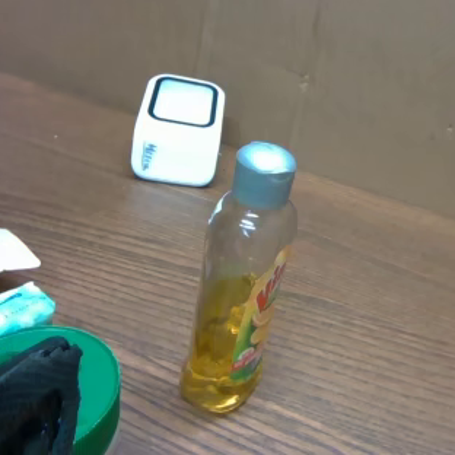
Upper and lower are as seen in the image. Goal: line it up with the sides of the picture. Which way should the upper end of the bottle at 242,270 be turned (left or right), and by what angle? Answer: turn it left by 13°
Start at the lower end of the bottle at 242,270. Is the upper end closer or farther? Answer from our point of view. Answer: closer
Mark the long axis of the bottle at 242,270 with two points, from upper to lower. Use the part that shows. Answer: 271,143 and 211,411
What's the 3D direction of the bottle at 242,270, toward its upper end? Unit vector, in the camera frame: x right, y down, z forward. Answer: [0.17, -0.89, -0.43]
